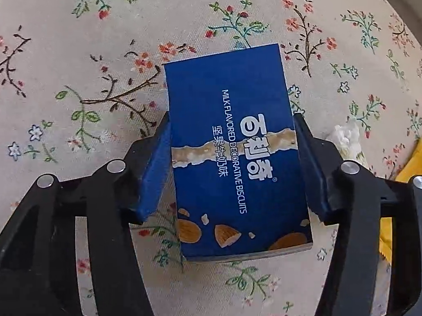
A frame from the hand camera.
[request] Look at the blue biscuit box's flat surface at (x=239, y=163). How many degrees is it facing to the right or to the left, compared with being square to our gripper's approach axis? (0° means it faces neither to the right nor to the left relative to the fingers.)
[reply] left by 7 degrees
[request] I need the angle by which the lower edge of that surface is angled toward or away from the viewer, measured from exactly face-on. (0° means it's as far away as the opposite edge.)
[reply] toward by 3 degrees
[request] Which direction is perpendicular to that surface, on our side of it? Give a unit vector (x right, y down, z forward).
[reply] (-0.17, -0.08, -0.98)
